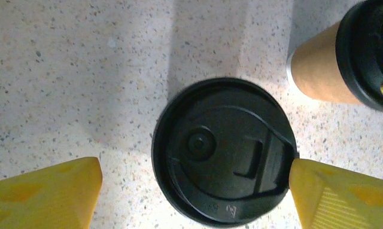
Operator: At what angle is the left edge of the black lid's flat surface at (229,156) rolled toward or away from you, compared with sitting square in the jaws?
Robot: Toward by 9°
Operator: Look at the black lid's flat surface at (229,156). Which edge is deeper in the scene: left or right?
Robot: Right
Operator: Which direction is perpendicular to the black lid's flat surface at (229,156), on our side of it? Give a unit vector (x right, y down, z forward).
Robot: (0.14, 0.02, -0.99)
